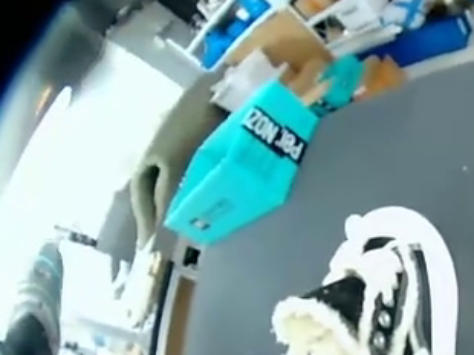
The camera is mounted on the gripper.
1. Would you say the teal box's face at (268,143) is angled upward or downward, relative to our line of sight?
up
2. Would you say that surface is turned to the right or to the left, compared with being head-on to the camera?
right
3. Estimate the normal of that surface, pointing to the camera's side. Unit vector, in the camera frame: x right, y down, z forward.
x=0.48, y=-0.31, z=-0.82
